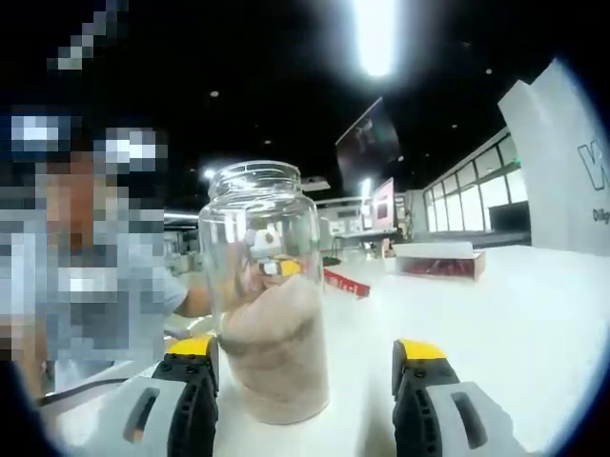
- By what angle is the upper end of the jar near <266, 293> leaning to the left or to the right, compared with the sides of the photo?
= Left by 7 degrees.
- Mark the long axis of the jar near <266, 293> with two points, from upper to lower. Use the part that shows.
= <258, 161> and <288, 423>
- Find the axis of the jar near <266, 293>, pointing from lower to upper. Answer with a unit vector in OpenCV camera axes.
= x=-0.07, y=-1.00, z=0.06
